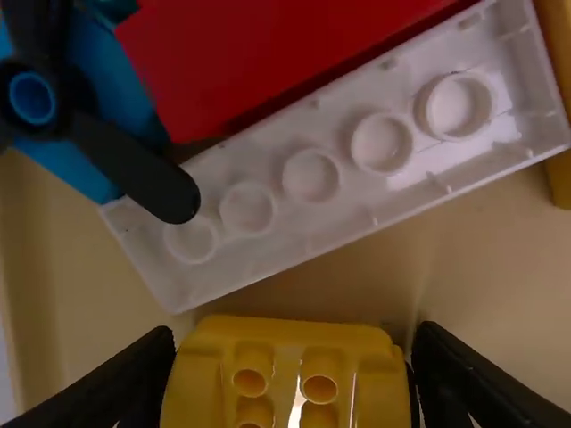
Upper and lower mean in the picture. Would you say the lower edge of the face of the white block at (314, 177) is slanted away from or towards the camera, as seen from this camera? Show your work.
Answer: Normal (right, down, forward): x=-0.12, y=0.33, z=-0.94
Result: away
